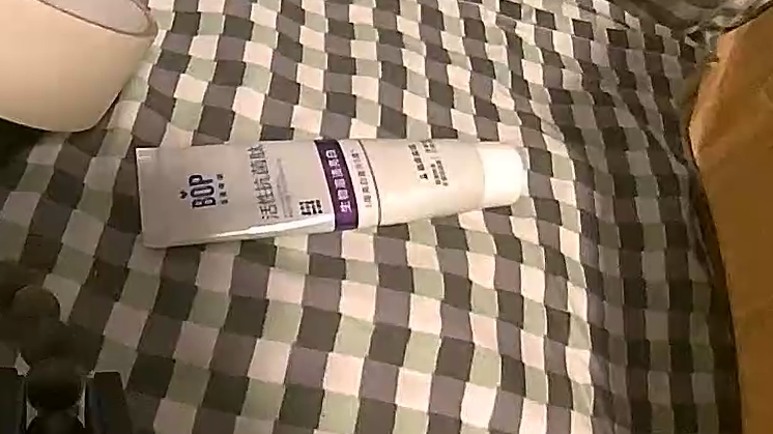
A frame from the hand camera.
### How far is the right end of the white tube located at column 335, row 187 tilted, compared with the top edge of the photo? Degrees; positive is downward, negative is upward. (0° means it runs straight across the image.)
-3

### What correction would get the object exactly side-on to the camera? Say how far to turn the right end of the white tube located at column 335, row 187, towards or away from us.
Turn it 14° towards us.

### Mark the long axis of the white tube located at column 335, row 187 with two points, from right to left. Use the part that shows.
column 527, row 177 and column 139, row 198

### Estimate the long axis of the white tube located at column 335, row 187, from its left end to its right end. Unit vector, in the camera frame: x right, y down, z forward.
[0.95, -0.05, 0.30]

